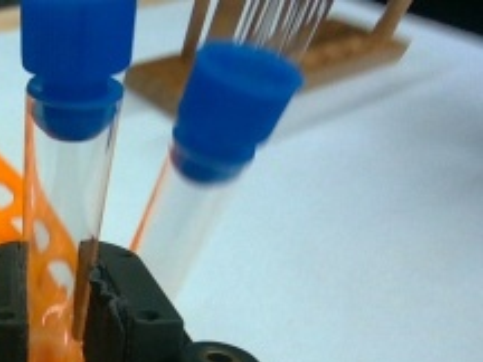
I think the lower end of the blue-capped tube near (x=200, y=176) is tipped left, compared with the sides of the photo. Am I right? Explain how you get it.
Ends: lower (x=146, y=285); upper (x=262, y=49)
Result: Yes.
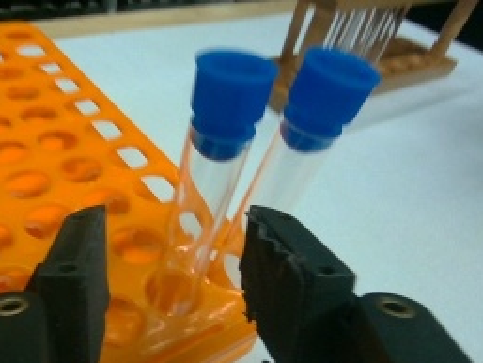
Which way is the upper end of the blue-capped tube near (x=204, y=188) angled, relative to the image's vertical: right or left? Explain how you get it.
Ends: upper (x=242, y=52); lower (x=169, y=314)
Result: Right.
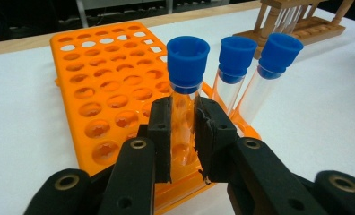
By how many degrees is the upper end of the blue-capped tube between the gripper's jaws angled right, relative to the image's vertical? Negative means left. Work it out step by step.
Ends: upper (x=188, y=36); lower (x=181, y=165)
Result: 3
